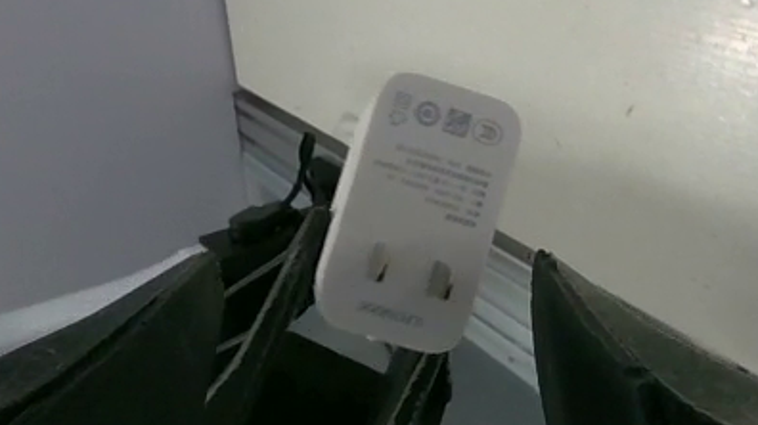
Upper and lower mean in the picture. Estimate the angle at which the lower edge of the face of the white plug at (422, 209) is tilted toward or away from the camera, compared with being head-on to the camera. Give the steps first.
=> Normal (right, down, forward): (0.00, 0.04, -1.00)
Result: 2 degrees away
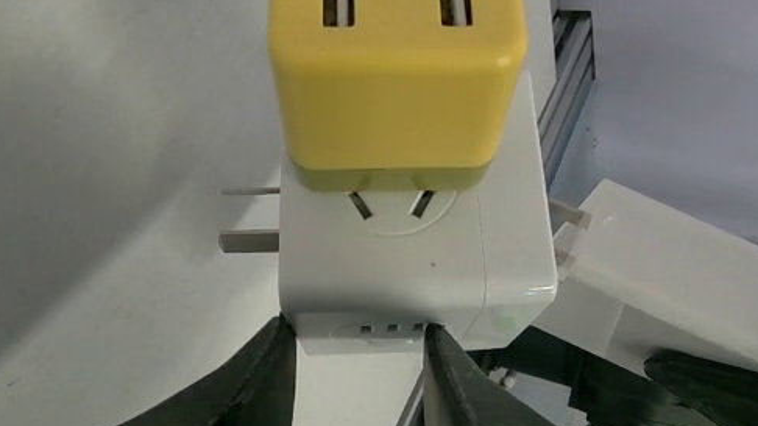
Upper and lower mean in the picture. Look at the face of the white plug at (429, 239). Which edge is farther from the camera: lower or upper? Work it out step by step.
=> Normal (right, down, forward): (0.04, -0.31, -0.95)
Result: upper
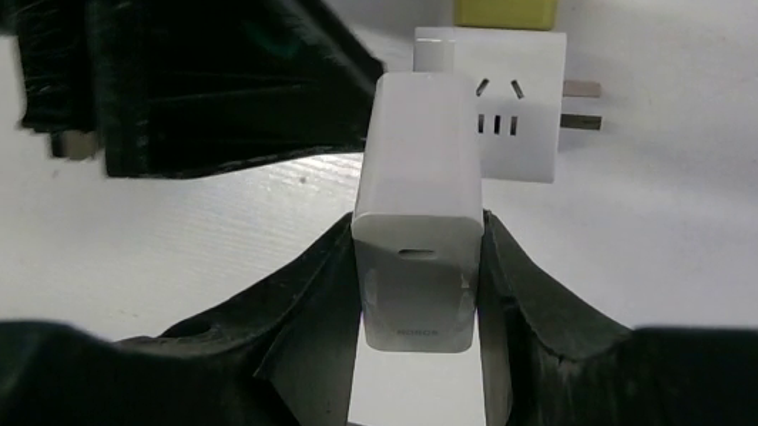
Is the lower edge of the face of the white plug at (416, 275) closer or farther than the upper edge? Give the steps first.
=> Normal (right, down, forward): (-0.07, 0.69, -0.72)
Result: farther
